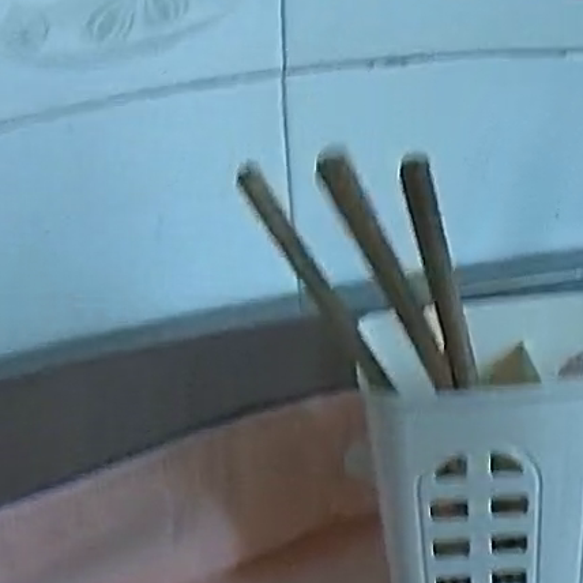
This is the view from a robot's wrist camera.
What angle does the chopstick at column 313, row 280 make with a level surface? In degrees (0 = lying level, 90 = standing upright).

63 degrees

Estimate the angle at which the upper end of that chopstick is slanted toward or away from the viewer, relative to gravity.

17 degrees toward the viewer

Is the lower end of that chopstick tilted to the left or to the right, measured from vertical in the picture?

to the right

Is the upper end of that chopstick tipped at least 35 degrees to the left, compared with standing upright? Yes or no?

no

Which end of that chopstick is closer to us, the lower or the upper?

the upper end

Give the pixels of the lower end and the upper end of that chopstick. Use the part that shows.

column 387, row 393 and column 242, row 165

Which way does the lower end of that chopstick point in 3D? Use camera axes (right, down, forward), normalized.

[0.45, 0.65, 0.61]

